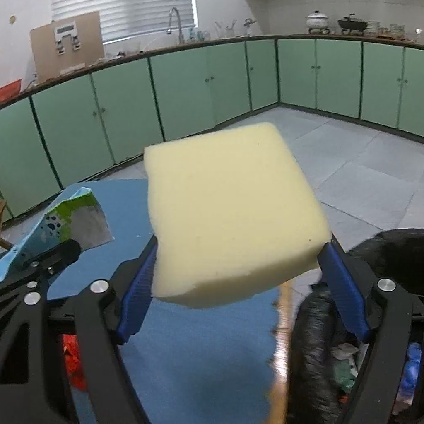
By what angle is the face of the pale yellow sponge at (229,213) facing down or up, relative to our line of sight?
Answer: up by 28 deg
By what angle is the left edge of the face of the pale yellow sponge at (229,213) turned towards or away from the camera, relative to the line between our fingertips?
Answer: away by 2 deg
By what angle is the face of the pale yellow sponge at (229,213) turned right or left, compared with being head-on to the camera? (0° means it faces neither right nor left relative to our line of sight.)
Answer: left by 5 deg
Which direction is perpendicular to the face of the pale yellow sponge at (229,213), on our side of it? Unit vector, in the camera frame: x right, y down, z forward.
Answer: x=-0.14, y=-0.48, z=-0.87
